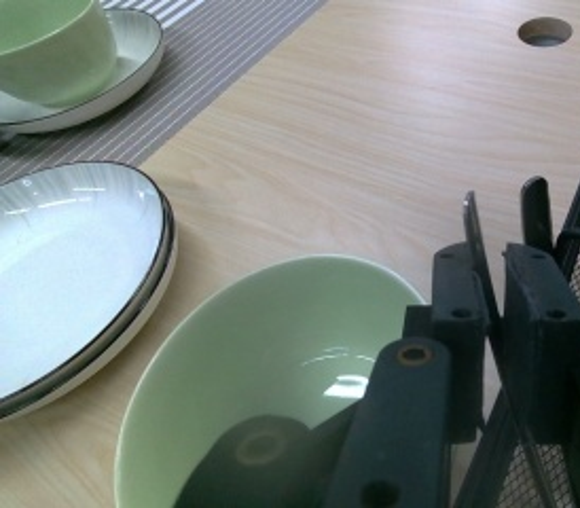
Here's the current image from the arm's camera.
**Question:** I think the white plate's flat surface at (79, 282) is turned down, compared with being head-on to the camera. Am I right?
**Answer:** No.

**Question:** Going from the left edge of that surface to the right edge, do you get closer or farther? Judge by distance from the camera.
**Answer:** Closer.

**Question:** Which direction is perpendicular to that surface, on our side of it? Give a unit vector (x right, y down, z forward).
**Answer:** (-0.42, -0.51, -0.75)

